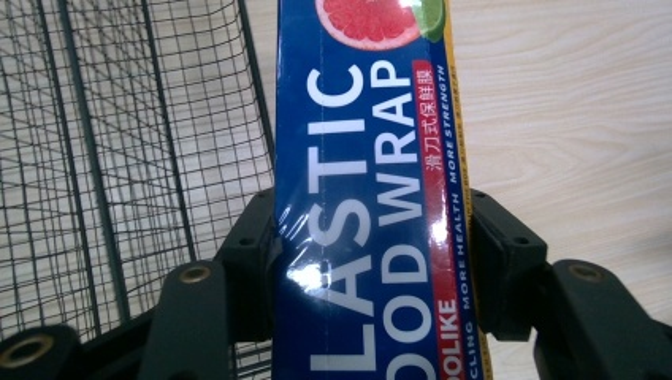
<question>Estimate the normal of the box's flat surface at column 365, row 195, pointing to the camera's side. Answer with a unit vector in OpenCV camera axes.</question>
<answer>[-0.05, -0.24, -0.97]</answer>
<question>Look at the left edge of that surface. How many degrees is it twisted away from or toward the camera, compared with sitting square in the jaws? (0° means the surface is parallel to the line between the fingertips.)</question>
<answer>Away by 3 deg.</answer>
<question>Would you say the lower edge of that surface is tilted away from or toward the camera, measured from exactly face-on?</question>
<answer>Toward.</answer>
